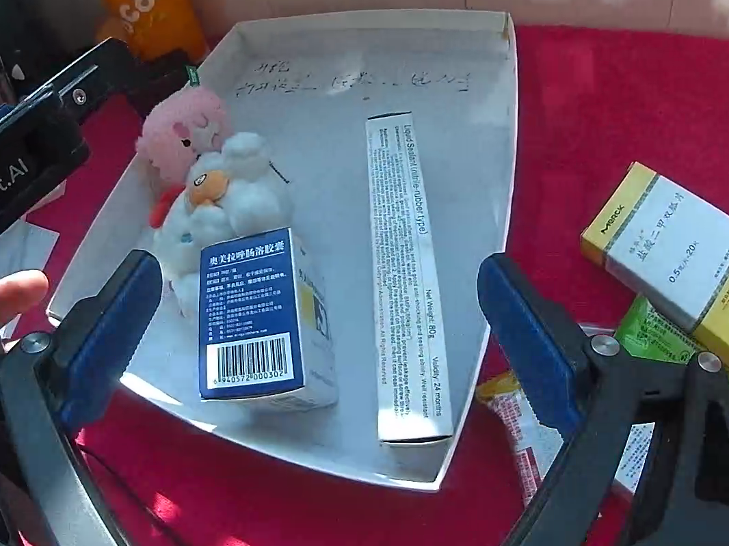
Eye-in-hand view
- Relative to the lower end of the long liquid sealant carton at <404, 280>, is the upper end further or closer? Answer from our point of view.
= further
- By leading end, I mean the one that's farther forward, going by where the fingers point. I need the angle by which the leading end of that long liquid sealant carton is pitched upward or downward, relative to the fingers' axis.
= upward by 33 degrees
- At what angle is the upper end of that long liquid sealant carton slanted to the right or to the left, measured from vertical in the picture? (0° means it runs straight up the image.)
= to the left by 6 degrees
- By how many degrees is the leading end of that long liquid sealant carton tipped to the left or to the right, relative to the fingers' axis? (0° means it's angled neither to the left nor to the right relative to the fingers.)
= 0 degrees
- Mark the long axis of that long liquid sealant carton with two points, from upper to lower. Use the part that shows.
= <383, 115> and <417, 444>
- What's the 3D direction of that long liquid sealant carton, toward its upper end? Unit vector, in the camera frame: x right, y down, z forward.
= [-0.06, -0.91, 0.42]
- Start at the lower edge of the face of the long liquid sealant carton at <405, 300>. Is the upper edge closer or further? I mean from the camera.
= further
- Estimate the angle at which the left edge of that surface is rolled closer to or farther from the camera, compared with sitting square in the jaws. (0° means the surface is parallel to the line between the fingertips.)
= farther from the camera by 15 degrees
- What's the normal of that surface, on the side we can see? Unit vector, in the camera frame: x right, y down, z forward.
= [-0.17, -0.41, -0.90]
